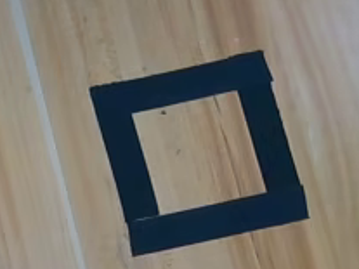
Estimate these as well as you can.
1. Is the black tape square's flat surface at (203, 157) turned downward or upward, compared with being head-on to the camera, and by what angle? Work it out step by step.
Normal (right, down, forward): (0.22, -0.36, -0.91)
Result: Upward by 20°.
